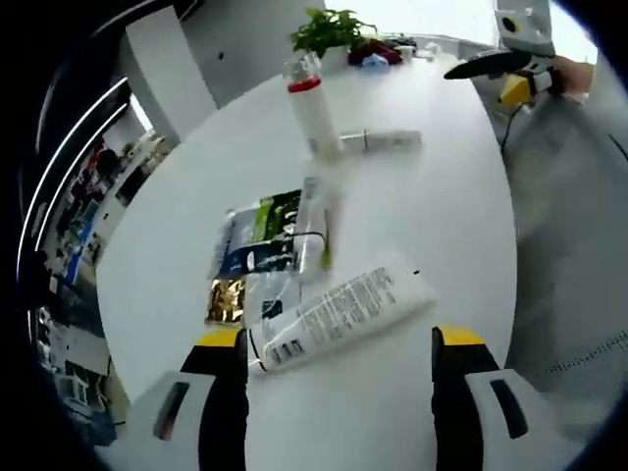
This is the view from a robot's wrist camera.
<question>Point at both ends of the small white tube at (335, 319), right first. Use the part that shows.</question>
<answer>(423, 272) and (242, 355)</answer>
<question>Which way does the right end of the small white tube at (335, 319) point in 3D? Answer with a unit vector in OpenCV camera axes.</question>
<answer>(0.91, -0.41, 0.04)</answer>
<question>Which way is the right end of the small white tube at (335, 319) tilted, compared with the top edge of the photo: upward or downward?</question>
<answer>up</answer>
